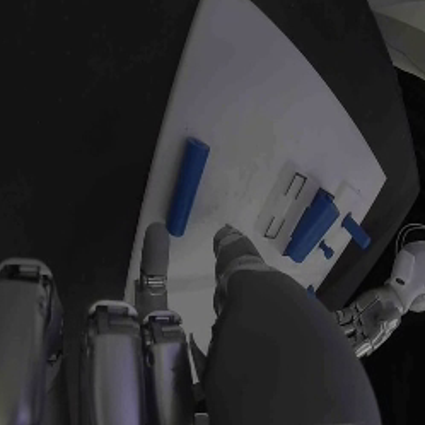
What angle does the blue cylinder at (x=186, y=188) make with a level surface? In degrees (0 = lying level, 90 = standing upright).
1 degree
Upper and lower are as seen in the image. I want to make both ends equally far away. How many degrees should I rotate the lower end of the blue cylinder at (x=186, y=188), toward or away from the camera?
turn it toward the camera by 21 degrees
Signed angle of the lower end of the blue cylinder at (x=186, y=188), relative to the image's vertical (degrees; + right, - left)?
-16
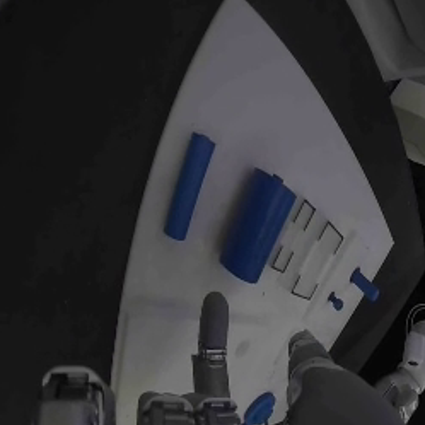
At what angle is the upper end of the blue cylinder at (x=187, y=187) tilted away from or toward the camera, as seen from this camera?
toward by 6 degrees
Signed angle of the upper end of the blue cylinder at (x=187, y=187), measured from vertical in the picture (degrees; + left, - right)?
-18
